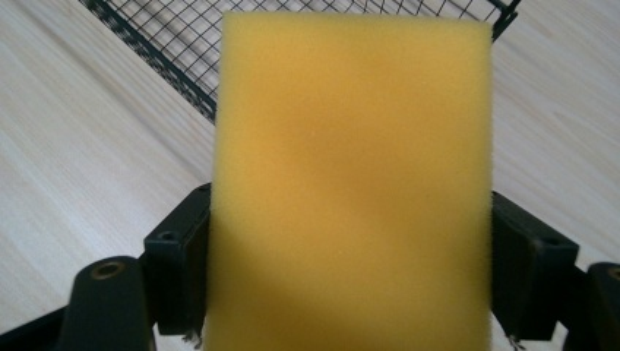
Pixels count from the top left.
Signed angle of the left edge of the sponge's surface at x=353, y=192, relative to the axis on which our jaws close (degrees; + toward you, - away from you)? -1
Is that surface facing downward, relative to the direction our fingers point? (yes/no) No
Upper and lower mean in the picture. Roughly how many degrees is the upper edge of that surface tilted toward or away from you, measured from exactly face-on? Toward by 4 degrees
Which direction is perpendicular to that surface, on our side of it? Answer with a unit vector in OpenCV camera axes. [0.00, 0.01, -1.00]
